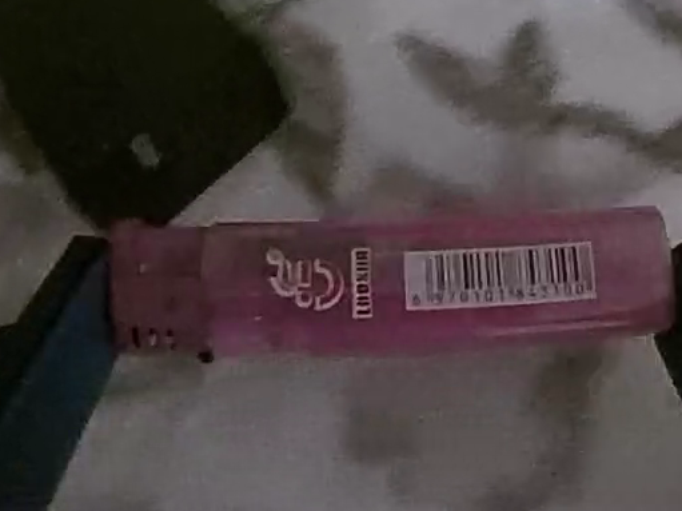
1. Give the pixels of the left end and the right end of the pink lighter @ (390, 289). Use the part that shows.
(108, 291) and (671, 266)
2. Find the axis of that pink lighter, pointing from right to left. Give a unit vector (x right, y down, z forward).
[-1.00, 0.04, 0.01]
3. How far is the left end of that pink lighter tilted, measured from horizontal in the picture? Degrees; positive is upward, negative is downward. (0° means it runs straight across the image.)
-3
